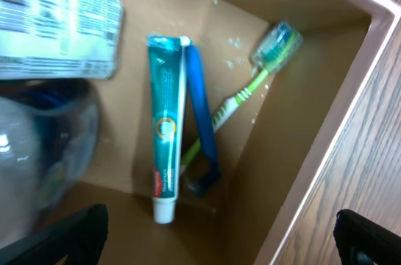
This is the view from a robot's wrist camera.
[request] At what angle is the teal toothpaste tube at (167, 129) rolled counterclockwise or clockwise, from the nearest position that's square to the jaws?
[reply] 2 degrees CW
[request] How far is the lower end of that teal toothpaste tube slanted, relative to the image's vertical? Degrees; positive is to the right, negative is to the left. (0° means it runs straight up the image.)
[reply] -1
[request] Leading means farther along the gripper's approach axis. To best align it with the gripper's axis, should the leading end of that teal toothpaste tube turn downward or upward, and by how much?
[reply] turn it 67 degrees down
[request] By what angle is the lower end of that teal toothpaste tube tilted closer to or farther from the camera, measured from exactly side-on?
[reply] 3 degrees farther
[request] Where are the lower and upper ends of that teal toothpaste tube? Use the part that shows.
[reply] (165, 223) and (170, 35)
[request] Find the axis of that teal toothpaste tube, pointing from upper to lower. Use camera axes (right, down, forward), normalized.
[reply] [-0.03, 1.00, 0.06]
